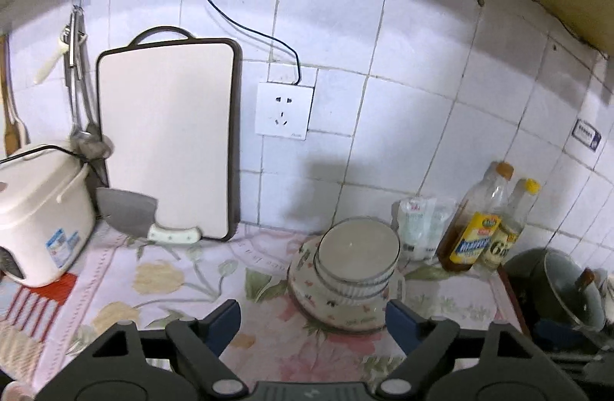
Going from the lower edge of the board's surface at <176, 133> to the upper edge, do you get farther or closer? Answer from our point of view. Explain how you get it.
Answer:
Normal (right, down, forward): [-0.02, 0.45, -0.89]
Result: Closer.
